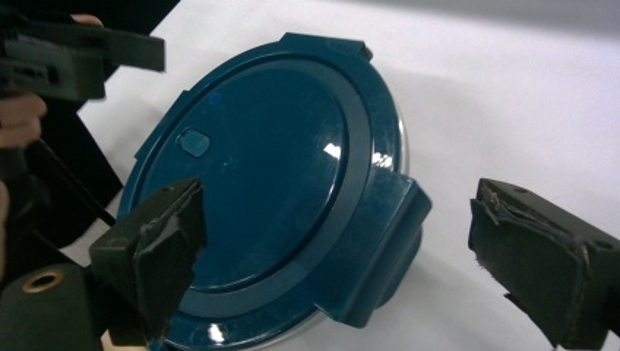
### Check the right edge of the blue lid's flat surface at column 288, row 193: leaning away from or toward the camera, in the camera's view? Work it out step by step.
Normal (right, down, forward): [-0.43, -0.40, -0.81]
Result: Toward the camera

